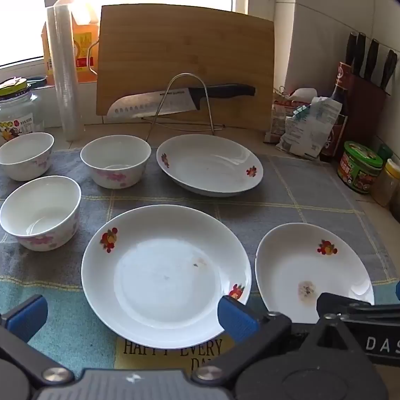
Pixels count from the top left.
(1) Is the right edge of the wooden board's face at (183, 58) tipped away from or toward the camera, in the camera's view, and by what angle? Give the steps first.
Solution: Normal (right, down, forward): [0.09, 0.34, -0.94]
Result: Away from the camera by 3 degrees.
